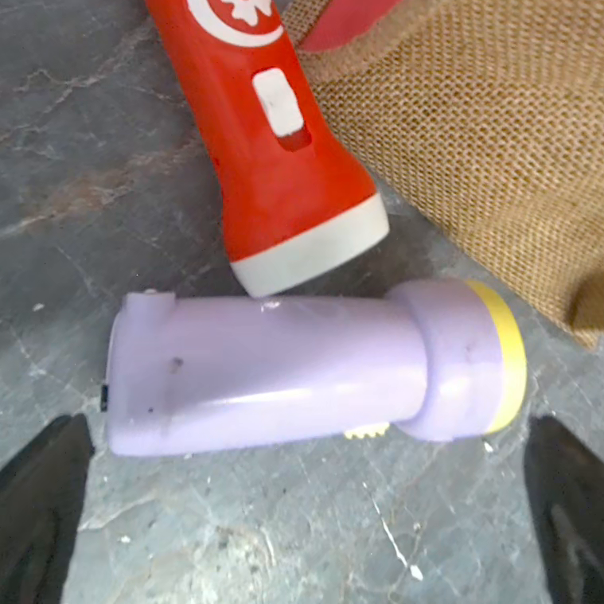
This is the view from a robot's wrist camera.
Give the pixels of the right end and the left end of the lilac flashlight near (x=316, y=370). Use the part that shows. (x=524, y=354) and (x=106, y=386)
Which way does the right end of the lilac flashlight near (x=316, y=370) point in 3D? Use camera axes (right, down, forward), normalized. (0.93, -0.02, 0.36)
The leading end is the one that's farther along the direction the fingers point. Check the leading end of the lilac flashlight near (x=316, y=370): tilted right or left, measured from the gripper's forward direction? right
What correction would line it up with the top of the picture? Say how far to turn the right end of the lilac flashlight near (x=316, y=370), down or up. turn it 4 degrees down
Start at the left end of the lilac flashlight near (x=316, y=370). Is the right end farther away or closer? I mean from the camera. farther away
